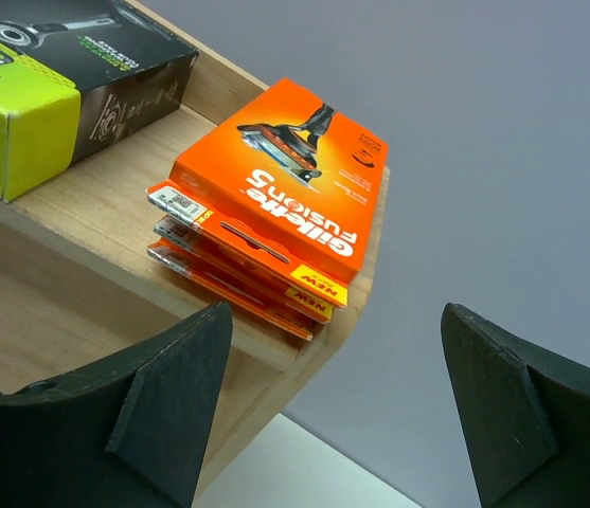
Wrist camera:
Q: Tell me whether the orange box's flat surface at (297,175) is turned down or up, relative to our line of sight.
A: up
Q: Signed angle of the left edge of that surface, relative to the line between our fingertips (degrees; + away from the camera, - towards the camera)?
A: -28
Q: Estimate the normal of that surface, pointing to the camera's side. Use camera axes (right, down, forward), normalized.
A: (0.42, -0.66, -0.63)
